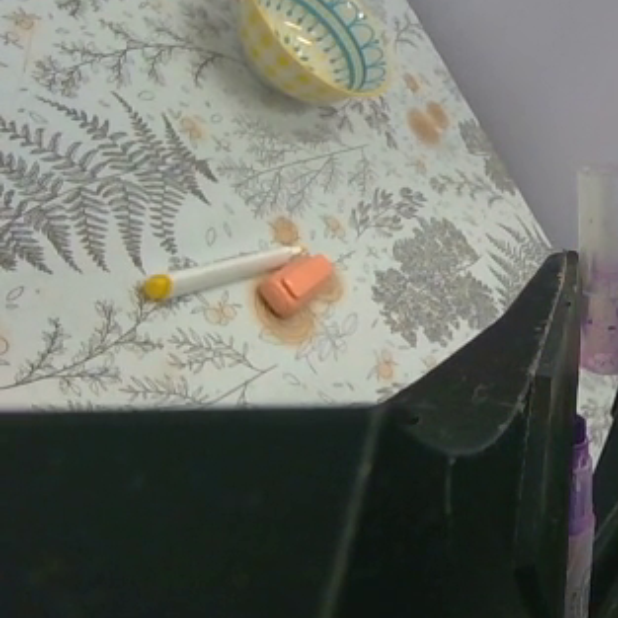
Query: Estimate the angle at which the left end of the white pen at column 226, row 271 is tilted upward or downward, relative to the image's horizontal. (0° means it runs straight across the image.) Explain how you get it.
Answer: Ends: left column 143, row 293; right column 303, row 250
Result: 15 deg downward.
